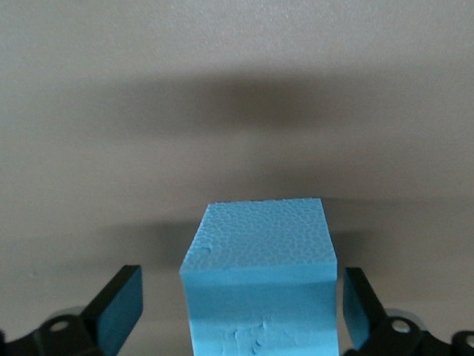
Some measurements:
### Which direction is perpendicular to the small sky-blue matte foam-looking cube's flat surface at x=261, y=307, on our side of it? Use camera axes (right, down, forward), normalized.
(-0.09, 0.32, -0.95)

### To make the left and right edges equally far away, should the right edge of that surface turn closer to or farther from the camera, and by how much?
Turn it 1° farther from the camera

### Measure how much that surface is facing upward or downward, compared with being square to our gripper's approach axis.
7° downward

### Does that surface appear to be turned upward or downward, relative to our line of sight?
Downward

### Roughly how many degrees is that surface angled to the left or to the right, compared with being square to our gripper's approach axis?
1° to the left

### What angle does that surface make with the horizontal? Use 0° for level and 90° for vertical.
3°

